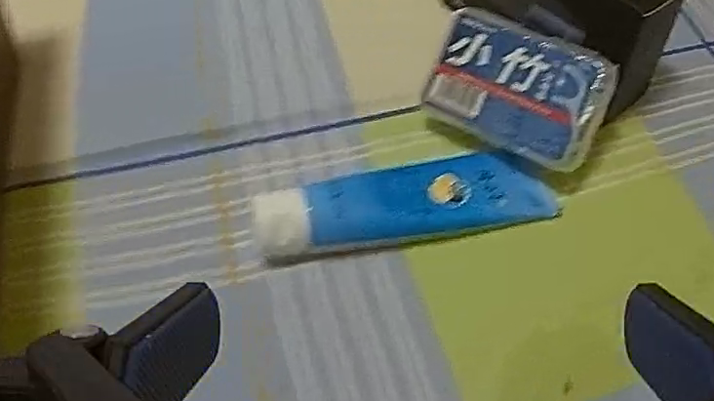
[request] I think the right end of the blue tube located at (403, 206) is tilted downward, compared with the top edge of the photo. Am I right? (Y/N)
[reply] N
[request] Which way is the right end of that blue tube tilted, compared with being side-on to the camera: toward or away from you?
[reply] away from me
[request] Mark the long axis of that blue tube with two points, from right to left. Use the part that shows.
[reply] (554, 178) and (253, 232)
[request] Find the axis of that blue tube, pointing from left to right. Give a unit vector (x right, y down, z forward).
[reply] x=0.93, y=-0.16, z=0.32
